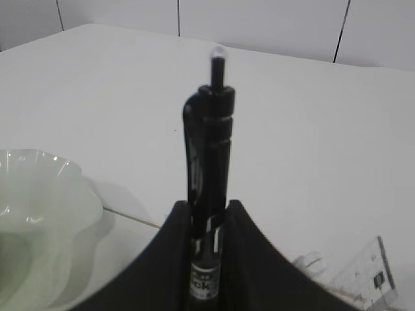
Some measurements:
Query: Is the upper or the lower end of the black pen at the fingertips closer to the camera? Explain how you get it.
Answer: Ends: upper x=212, y=47; lower x=203, y=310
Axis, lower to upper (right, down, forward): (0.03, -0.93, -0.37)
Result: the upper end
